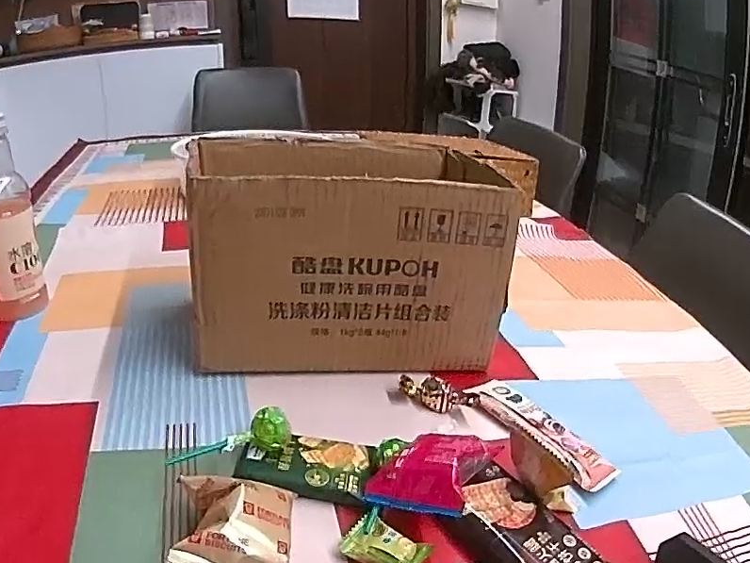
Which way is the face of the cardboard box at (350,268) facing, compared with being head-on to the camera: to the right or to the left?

right

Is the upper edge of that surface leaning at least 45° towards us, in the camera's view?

no

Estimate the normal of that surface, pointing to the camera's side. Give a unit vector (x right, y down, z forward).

(0.21, 0.43, -0.88)

